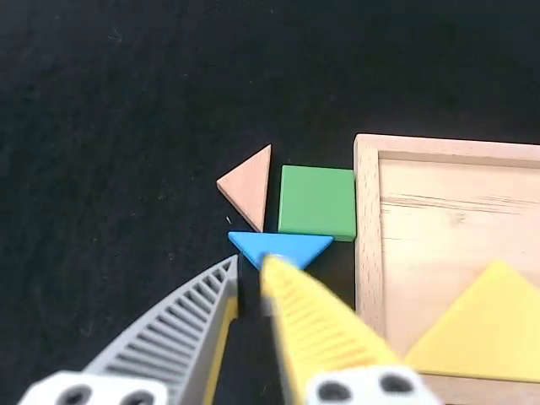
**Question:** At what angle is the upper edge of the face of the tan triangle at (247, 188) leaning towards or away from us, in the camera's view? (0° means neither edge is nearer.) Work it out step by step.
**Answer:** Normal (right, down, forward): [0.05, -0.43, -0.90]
Result: away by 27 degrees

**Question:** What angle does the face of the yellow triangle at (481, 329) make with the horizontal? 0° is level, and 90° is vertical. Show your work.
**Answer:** Normal (right, down, forward): [0.02, -0.41, -0.91]
Up: [0.02, -0.43, -0.90]
Result: 1 degree

